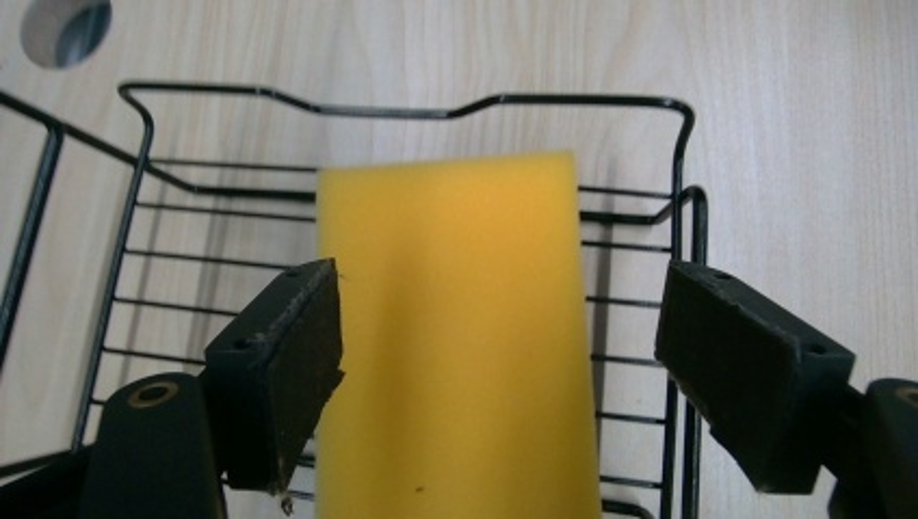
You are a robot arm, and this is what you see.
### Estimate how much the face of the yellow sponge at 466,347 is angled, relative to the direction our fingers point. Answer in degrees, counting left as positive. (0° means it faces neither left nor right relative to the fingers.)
6

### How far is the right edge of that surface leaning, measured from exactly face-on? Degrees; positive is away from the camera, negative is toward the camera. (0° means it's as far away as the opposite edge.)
-5

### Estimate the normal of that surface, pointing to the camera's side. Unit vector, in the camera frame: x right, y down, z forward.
(-0.10, -0.14, -0.98)

